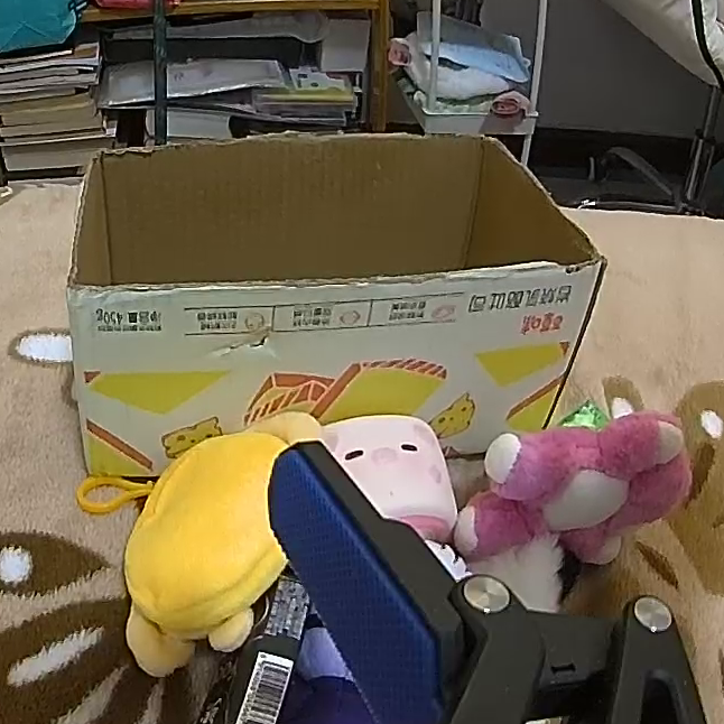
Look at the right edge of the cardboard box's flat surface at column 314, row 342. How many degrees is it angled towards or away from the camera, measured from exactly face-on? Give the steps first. Normal (right, down, forward): x=0.24, y=0.67, z=-0.71
Result: away by 14°
